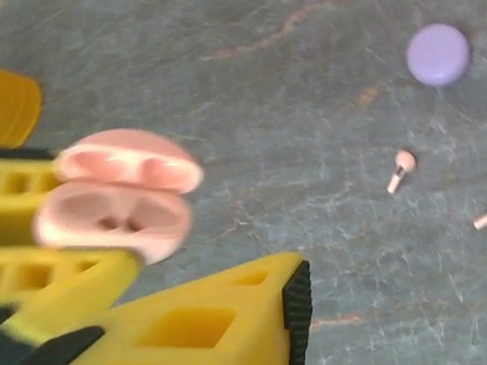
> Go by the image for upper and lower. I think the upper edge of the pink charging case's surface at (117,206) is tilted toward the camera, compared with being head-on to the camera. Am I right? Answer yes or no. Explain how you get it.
Normal (right, down, forward): x=0.35, y=-0.49, z=-0.80
Result: No.
